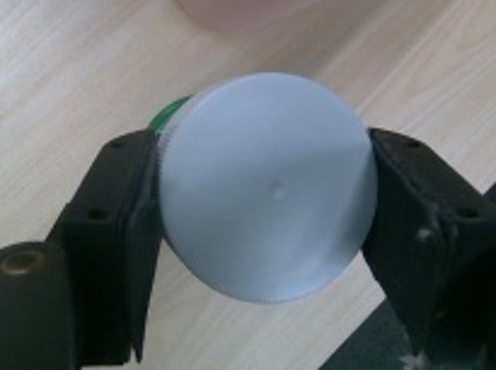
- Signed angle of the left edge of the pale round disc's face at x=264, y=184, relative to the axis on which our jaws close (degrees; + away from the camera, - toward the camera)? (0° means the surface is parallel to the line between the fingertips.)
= -5
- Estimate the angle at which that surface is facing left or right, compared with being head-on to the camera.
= right by 11 degrees
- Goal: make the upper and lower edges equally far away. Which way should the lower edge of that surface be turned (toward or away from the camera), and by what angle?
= turn it toward the camera by 5 degrees
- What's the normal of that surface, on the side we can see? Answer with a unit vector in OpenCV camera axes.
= x=0.16, y=0.08, z=-0.98
